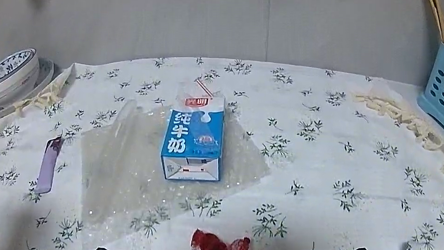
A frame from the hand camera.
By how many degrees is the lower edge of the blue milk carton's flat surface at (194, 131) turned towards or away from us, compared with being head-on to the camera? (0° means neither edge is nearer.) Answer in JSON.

{"direction": "towards", "degrees": 48}

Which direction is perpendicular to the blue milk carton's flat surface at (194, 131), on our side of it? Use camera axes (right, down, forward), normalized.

(0.01, -0.76, -0.65)

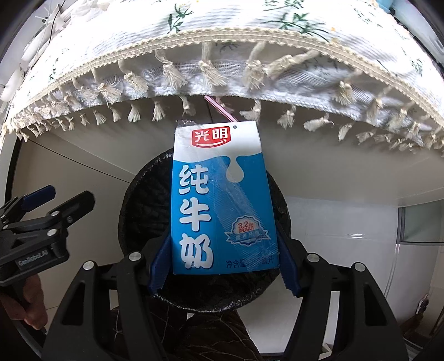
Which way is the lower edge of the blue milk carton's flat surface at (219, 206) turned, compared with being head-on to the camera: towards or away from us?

towards

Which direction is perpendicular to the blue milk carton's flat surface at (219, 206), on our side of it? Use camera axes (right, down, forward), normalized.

(-0.04, -0.40, -0.91)

